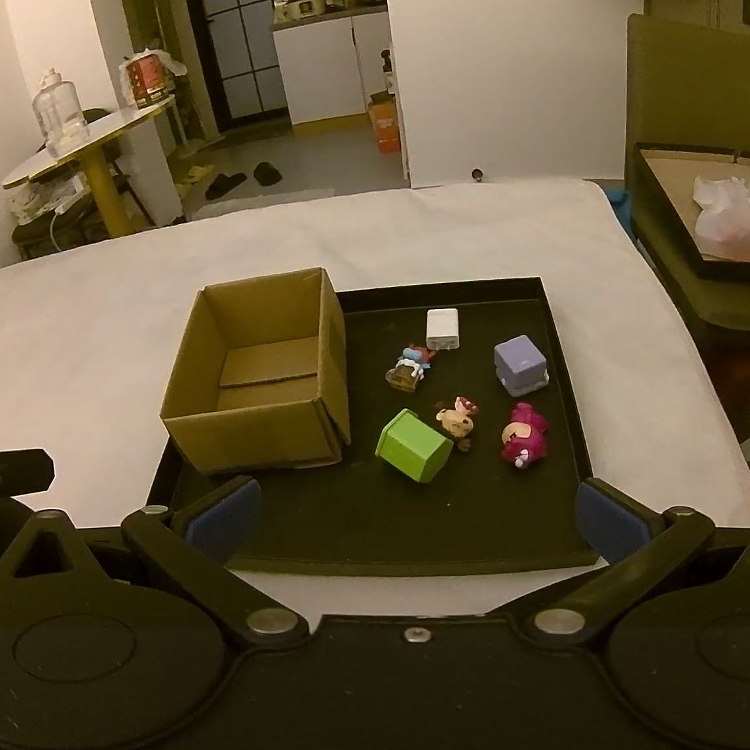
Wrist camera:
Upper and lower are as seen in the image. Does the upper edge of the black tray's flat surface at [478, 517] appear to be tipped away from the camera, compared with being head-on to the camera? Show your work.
Normal (right, down, forward): [-0.16, -0.68, -0.71]
Result: Yes

